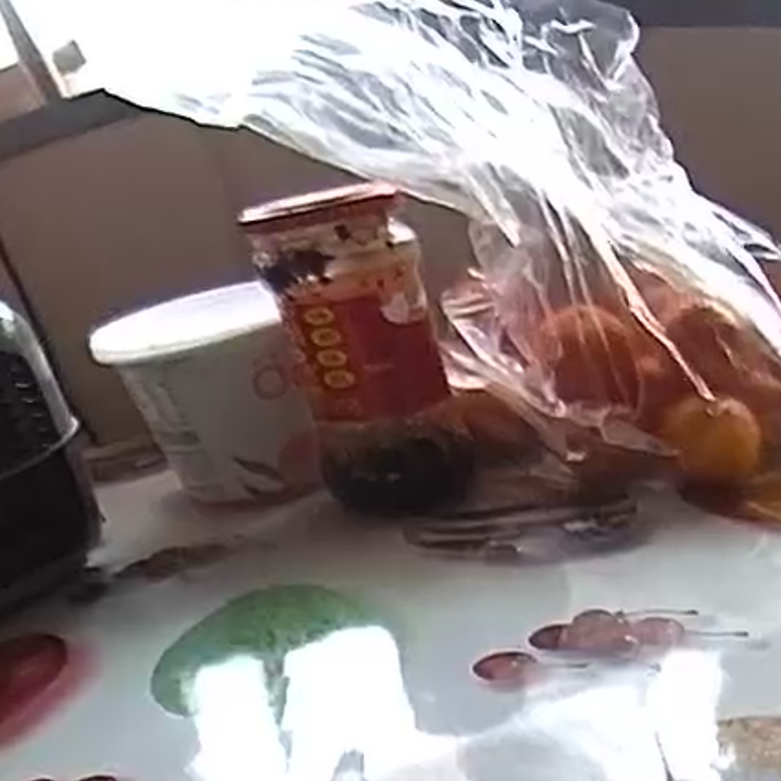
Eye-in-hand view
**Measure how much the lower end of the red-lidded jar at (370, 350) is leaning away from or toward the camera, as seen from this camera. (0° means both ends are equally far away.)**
Away by 12 degrees.

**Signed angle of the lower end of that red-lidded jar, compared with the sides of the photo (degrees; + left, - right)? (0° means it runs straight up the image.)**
-17

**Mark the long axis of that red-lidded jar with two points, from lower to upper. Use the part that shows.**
(415, 514) and (317, 190)

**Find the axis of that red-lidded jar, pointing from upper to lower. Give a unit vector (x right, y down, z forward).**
[0.21, 0.95, 0.25]

